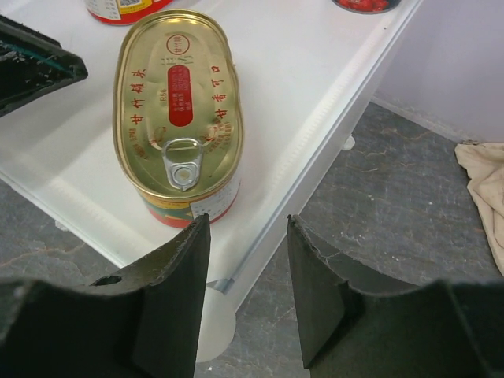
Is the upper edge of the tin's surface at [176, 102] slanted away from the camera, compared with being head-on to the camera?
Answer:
yes
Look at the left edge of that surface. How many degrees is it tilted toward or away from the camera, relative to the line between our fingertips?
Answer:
3 degrees toward the camera
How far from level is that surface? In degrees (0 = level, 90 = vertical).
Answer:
10 degrees
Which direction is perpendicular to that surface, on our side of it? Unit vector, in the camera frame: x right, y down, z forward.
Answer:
[0.06, -0.30, -0.95]
